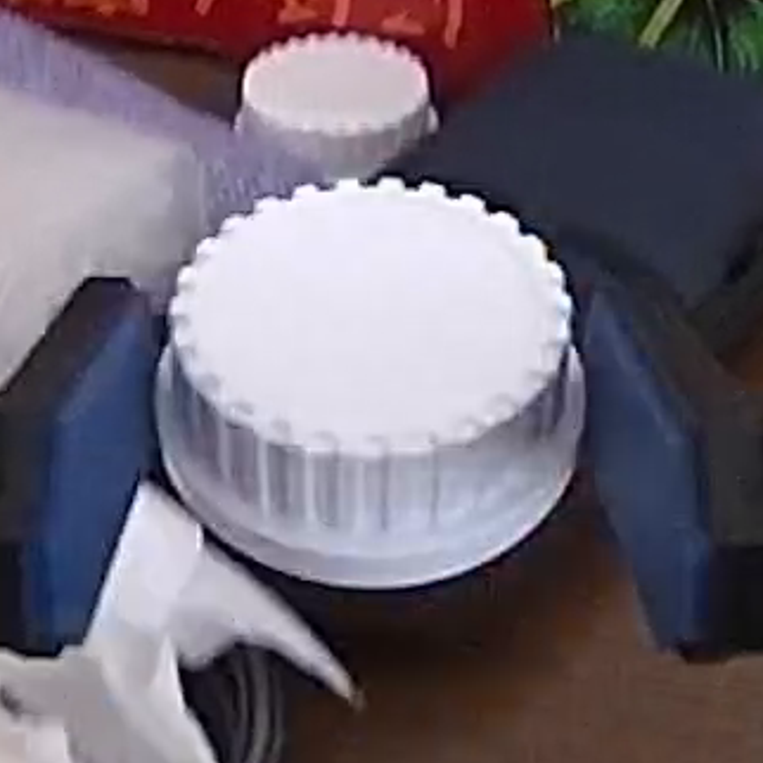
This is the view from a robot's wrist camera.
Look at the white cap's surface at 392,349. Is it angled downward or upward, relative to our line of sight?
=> Upward.
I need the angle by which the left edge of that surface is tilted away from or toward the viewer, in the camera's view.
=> Away from the viewer by 3 degrees.
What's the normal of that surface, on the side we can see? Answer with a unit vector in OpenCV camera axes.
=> (-0.05, -0.58, -0.81)
